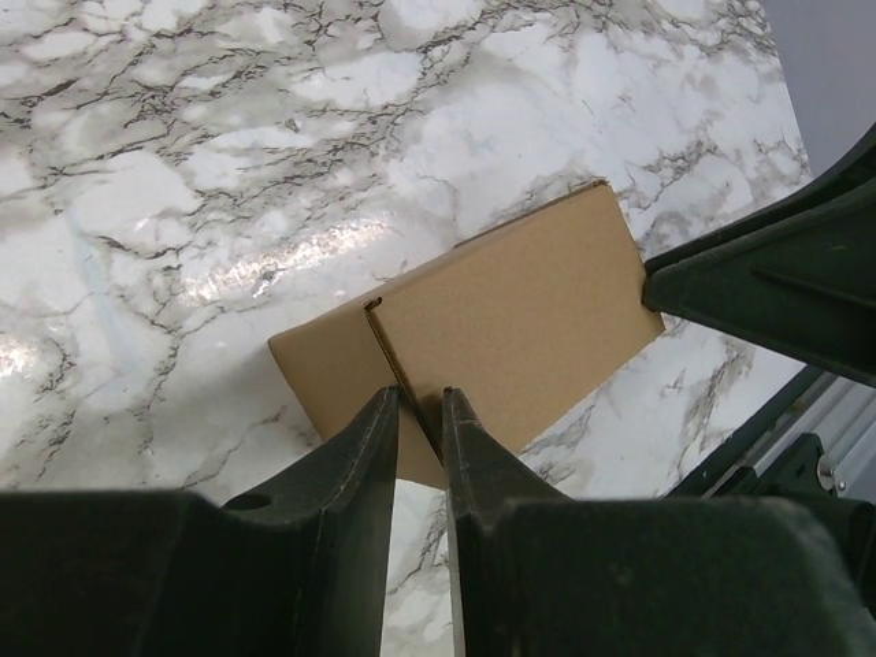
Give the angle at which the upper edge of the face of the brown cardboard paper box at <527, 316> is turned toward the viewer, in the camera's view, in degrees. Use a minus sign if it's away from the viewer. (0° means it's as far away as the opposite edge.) -10
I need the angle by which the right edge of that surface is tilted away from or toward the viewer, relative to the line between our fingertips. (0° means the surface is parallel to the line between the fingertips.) Away from the viewer by 30 deg
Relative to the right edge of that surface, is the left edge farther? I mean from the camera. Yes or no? No
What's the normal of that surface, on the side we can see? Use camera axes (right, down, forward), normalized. (0.49, -0.12, -0.87)
